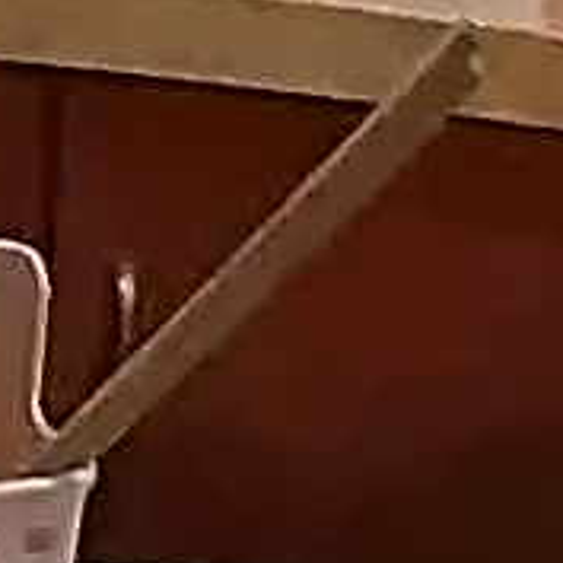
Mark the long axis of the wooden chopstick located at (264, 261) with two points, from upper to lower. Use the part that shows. (480, 39) and (40, 479)
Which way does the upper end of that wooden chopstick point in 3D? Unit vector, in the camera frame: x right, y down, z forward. (0.69, -0.66, -0.29)
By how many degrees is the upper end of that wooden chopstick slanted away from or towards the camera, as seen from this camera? 18° towards the camera.
